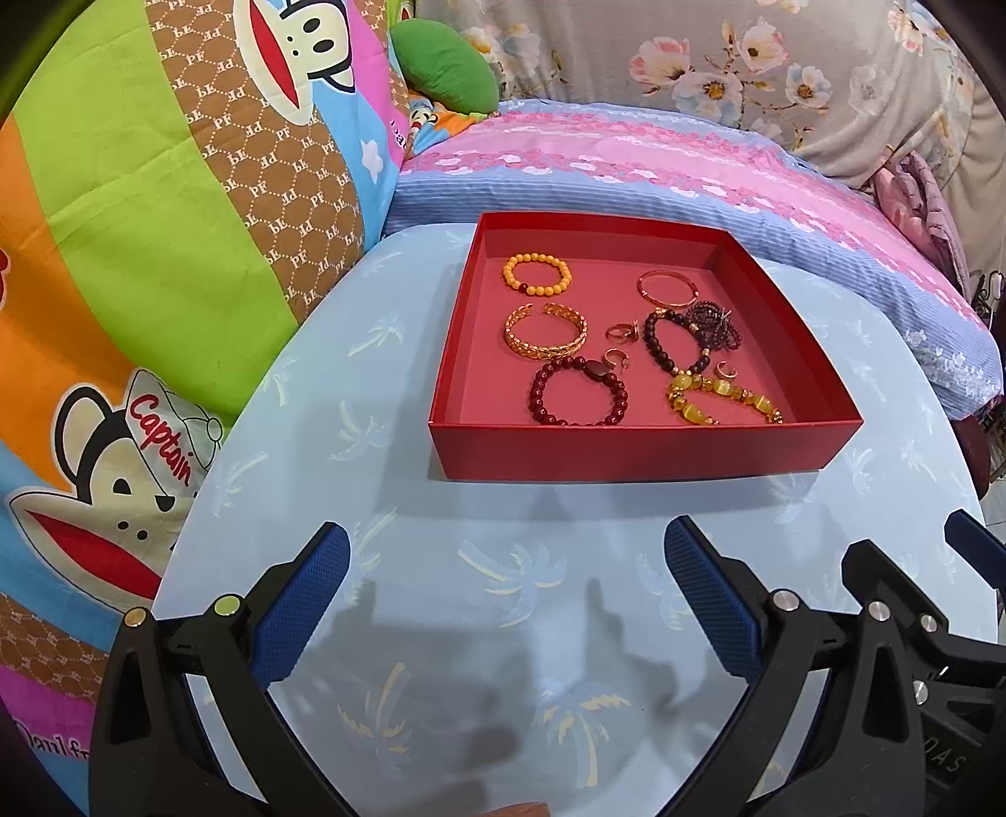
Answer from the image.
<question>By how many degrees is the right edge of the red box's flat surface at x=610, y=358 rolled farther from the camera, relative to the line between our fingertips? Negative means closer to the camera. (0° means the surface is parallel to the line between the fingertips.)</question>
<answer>-4</answer>
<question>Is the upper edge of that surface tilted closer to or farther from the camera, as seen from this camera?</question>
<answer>Farther</answer>
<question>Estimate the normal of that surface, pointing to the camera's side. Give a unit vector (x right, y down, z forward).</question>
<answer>x=-0.05, y=-0.63, z=-0.77</answer>
